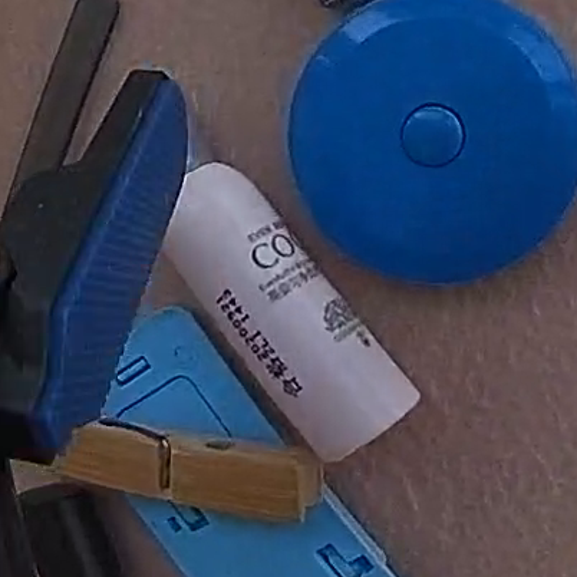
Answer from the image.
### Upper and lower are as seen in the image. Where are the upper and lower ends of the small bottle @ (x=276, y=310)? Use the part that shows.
(x=178, y=178) and (x=380, y=436)

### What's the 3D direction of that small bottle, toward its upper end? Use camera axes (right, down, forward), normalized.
(-0.60, -0.80, 0.10)

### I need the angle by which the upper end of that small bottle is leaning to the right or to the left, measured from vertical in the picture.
38° to the left

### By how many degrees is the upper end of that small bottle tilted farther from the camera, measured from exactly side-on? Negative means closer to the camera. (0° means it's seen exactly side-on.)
5

